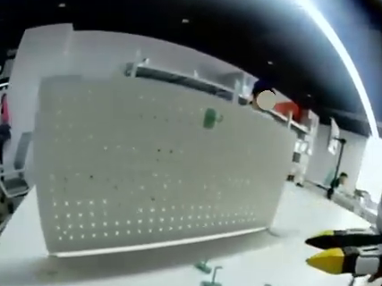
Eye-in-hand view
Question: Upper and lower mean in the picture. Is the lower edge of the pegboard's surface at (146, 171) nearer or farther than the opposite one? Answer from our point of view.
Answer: Farther.

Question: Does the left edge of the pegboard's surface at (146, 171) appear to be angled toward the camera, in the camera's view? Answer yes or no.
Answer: Yes.

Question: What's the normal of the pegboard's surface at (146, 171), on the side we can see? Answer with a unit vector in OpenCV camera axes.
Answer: (0.48, 0.13, -0.87)

